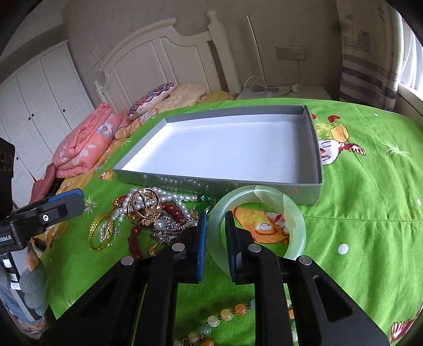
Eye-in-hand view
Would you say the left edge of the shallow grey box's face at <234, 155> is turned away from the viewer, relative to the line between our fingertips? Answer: yes
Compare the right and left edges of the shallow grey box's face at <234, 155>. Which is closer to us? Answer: the right edge
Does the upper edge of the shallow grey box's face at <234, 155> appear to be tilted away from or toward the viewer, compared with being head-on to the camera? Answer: away from the viewer
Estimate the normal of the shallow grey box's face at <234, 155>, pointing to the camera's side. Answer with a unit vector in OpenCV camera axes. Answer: x=-0.29, y=-0.70, z=-0.65
